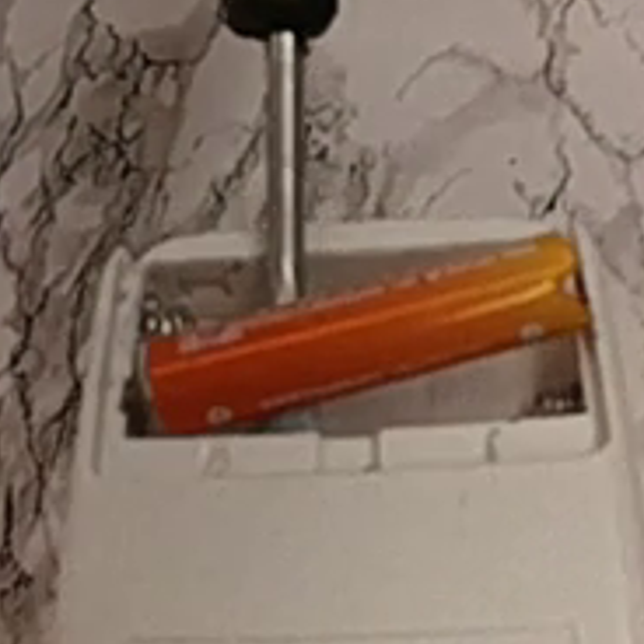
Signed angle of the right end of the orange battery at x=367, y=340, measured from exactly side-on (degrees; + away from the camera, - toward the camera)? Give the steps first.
Ends: right x=582, y=278; left x=150, y=397
Axis, left to right (right, down, forward): x=0.97, y=-0.26, z=0.01
Result: 3

